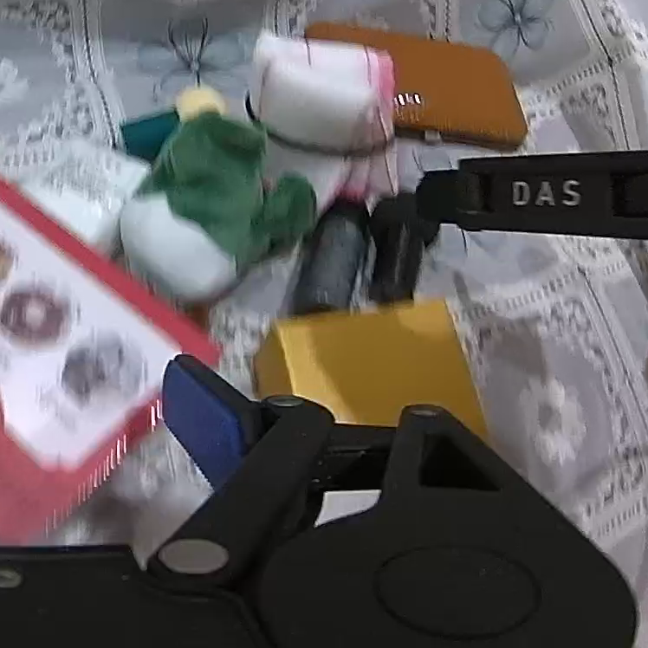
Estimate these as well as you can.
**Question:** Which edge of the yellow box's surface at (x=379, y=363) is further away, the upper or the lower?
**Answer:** The upper edge.

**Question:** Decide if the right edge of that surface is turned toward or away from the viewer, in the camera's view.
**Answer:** Away from the viewer.

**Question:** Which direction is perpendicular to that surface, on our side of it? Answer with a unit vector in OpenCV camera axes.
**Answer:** x=0.33, y=-0.46, z=-0.82

